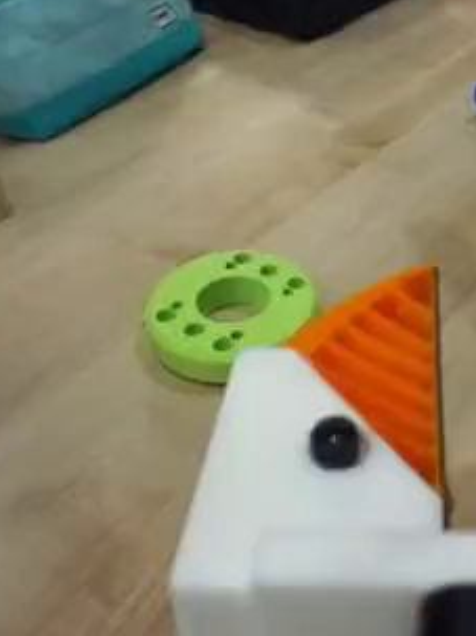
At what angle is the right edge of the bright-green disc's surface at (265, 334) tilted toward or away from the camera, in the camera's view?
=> toward the camera by 7 degrees
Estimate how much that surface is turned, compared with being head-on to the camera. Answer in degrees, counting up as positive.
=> 47
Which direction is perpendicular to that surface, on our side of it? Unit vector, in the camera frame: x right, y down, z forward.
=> (-0.10, -0.74, -0.66)
